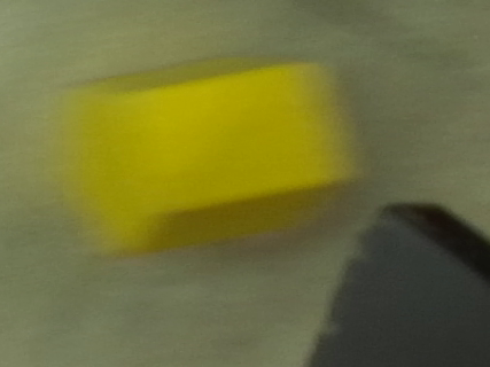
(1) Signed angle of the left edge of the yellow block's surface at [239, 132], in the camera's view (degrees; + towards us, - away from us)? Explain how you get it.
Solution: Normal (right, down, forward): (0.48, -0.14, -0.87)
Result: 29
